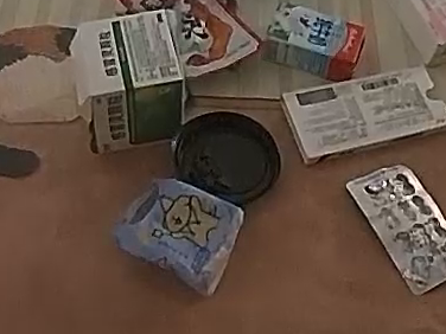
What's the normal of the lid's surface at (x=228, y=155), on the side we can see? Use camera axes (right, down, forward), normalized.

[0.03, -0.48, -0.88]

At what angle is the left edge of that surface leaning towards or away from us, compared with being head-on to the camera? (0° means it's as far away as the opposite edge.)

towards us by 2°

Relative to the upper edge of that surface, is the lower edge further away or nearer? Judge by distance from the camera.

nearer

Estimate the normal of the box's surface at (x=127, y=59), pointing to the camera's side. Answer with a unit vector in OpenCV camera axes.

[0.14, -0.47, -0.87]

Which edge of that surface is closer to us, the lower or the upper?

the lower edge

